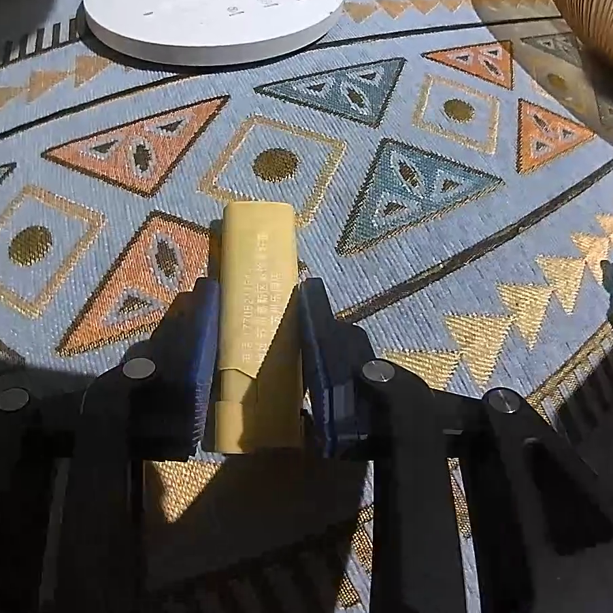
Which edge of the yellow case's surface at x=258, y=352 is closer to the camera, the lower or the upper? Lower.
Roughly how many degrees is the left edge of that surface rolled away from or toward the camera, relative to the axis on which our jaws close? Toward by 3°.
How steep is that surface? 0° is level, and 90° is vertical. 3°.
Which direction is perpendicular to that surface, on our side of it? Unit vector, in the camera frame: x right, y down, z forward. (0.18, -0.29, -0.94)
